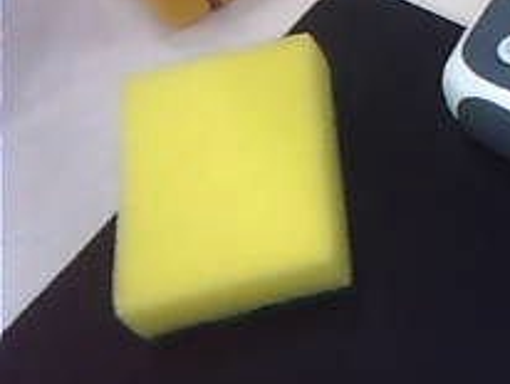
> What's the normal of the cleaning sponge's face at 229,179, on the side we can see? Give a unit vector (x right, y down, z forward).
x=-0.30, y=-0.46, z=-0.84
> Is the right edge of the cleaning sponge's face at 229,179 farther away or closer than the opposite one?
Closer
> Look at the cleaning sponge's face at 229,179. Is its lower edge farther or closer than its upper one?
Closer
